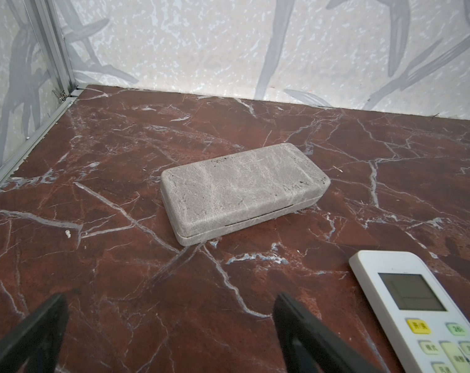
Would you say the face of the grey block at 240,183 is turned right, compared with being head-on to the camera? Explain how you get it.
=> Normal (right, down, forward): [0.25, -0.66, -0.71]
Result: yes
